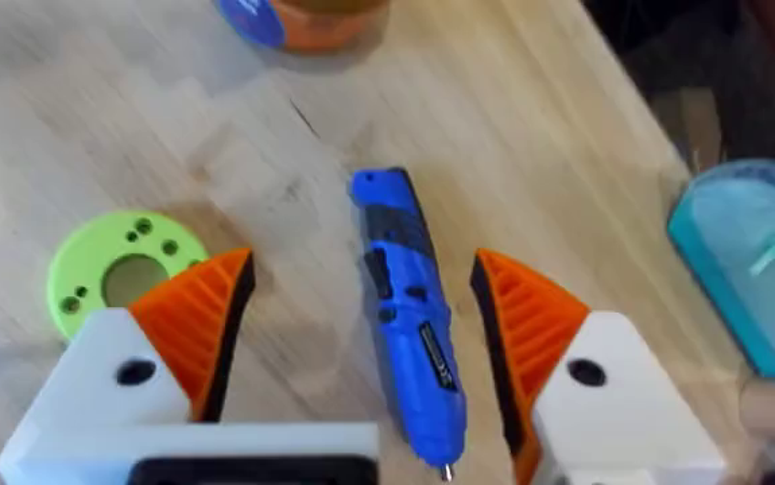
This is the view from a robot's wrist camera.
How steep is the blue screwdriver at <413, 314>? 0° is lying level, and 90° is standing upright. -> 4°
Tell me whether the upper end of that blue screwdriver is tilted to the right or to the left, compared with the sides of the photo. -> left
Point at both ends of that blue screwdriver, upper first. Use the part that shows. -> <382, 166> and <447, 480>
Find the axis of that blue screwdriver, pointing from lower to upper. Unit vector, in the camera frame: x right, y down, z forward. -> x=-0.20, y=-0.98, z=0.07
